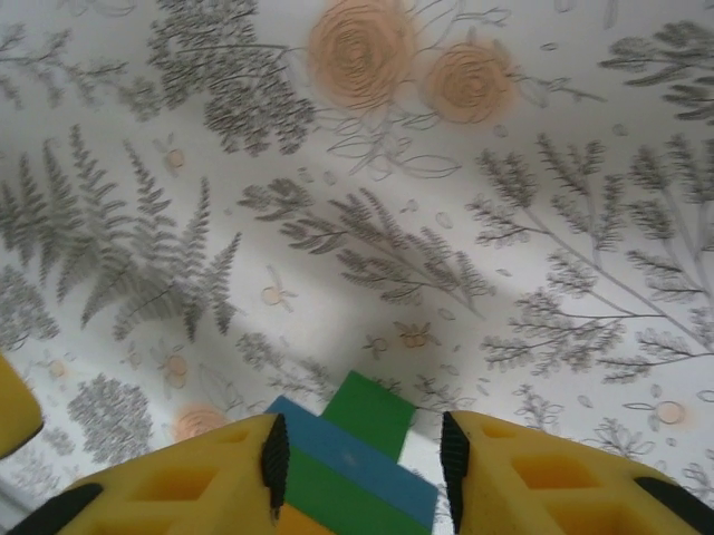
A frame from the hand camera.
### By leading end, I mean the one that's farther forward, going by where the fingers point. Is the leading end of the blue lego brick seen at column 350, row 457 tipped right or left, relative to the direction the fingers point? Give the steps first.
Ends: left column 269, row 406; right column 437, row 512
Axis, right to left (right, down, forward): x=-0.86, y=-0.48, z=0.18
Fingers: x=0.00, y=-0.42, z=0.91
Result: left

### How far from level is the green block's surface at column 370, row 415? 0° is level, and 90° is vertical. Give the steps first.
Normal (right, down, forward): x=0.39, y=-0.82, z=-0.41
Up: x=-0.28, y=0.21, z=-0.94
Result: 84°

